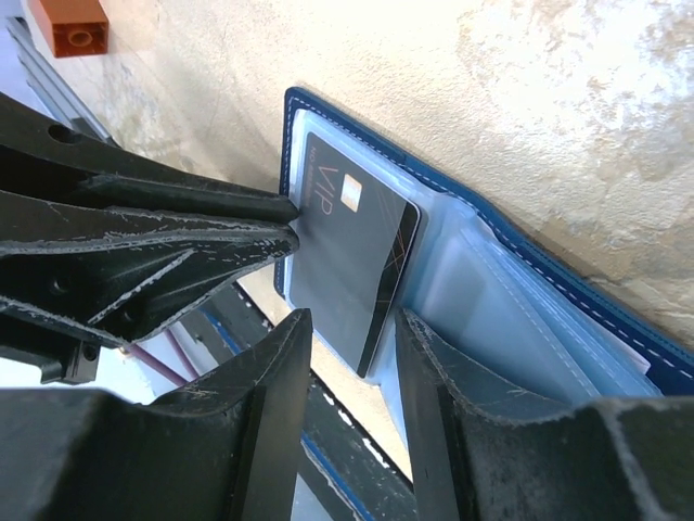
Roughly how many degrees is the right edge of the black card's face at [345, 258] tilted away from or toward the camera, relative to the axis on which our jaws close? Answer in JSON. {"direction": "toward", "degrees": 48}
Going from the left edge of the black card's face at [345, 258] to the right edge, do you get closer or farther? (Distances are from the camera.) closer
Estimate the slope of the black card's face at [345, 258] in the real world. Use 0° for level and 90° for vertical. 2 degrees
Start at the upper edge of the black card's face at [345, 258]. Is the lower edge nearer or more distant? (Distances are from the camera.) more distant
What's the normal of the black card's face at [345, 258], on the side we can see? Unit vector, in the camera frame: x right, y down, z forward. [-0.75, 0.33, -0.57]
